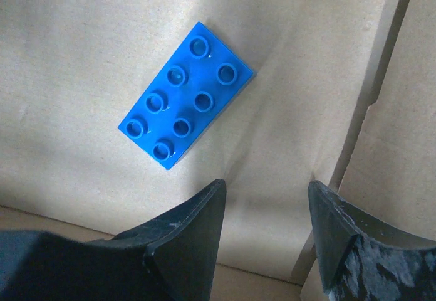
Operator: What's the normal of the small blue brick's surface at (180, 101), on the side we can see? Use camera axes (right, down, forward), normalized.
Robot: (-0.21, 0.24, -0.95)
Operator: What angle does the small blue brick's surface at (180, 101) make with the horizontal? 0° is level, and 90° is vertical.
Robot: 2°.
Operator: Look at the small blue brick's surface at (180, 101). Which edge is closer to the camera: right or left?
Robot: The right edge.
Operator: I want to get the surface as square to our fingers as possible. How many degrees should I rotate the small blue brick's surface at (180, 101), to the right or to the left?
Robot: Turn it to the right by 2°.
